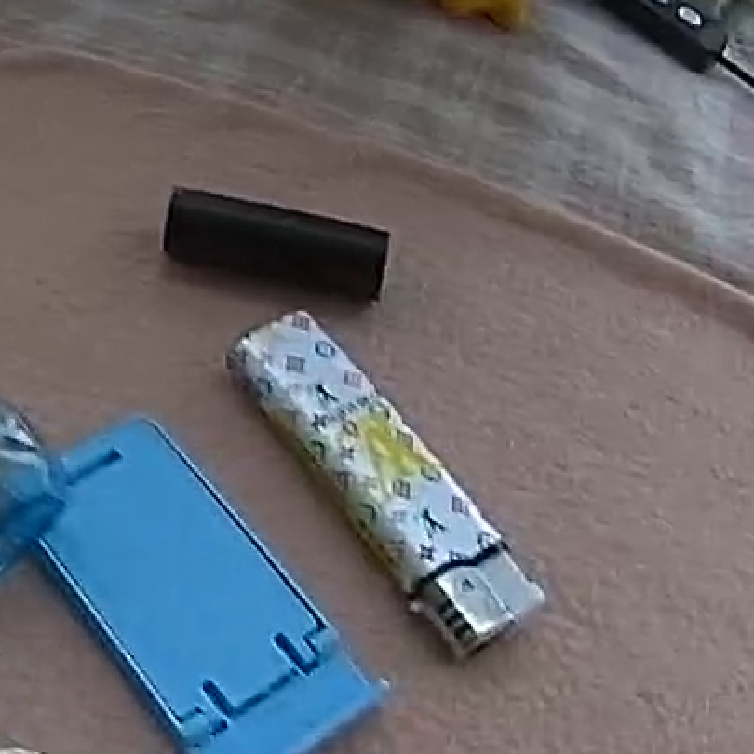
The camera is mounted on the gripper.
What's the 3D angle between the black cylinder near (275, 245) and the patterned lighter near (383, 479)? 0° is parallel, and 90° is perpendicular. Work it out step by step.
Ends: right (386, 271); left (162, 221)
Axis, left to right (right, down, forward): x=0.97, y=0.22, z=0.06
Other ends: upper (253, 326); lower (507, 637)
Other axis, lower to upper: x=-0.63, y=-0.67, z=0.39
Result: 43°
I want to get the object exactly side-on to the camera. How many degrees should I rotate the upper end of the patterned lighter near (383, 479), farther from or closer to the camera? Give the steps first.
Ends: upper (253, 326); lower (507, 637)
Axis, lower to upper (right, down, forward): x=-0.63, y=-0.67, z=0.39
Result: Turn it closer to the camera by 20°
